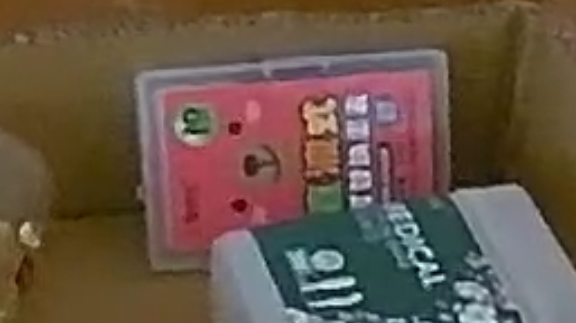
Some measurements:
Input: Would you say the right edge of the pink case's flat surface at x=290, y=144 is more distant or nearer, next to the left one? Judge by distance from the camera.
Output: More distant
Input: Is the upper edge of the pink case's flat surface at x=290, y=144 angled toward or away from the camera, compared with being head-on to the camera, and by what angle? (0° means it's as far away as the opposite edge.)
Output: 9° toward the camera
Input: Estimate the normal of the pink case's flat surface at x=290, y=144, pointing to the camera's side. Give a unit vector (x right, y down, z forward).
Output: x=0.28, y=0.15, z=-0.95
